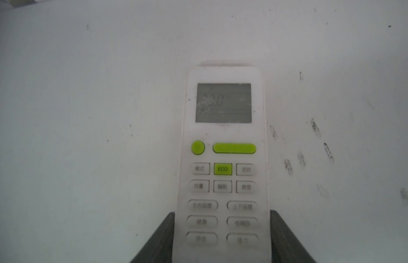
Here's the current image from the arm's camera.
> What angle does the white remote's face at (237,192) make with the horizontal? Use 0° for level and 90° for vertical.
1 deg
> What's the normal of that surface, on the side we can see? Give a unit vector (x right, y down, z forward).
(-0.14, -0.27, -0.95)
